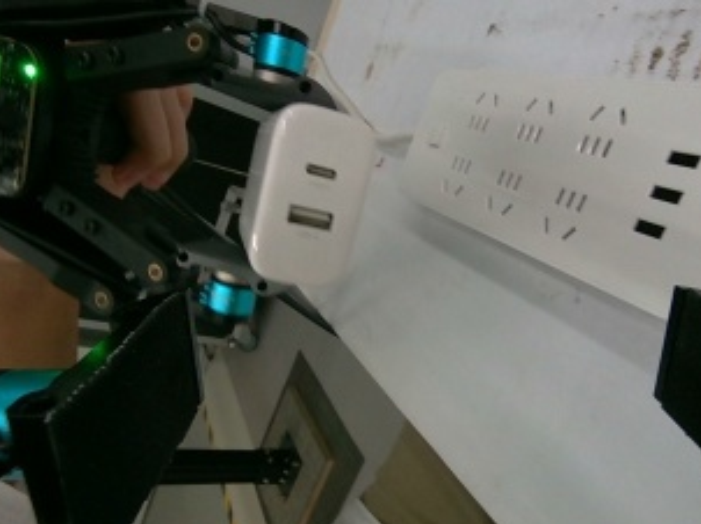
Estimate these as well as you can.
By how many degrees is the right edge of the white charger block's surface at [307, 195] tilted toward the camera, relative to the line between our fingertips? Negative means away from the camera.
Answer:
-11
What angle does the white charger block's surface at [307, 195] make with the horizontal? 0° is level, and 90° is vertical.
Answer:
73°.
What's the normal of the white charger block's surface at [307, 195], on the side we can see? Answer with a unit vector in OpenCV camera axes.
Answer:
[0.16, 0.21, -0.97]
